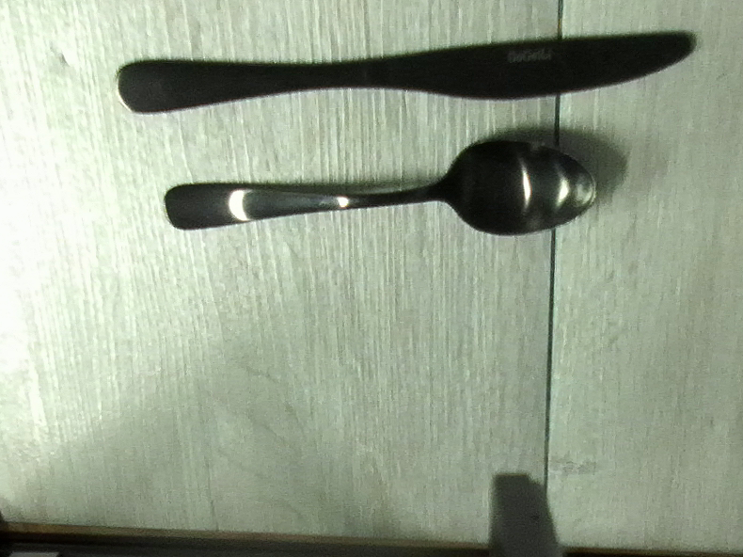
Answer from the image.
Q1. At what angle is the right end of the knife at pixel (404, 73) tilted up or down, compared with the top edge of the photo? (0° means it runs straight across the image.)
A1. 3° up.

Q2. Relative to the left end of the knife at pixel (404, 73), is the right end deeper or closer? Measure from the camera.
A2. Closer.

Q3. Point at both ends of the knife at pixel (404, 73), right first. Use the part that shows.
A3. (692, 60) and (118, 86)

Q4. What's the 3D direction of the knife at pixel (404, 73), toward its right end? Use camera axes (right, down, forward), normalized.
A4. [0.98, -0.02, -0.21]

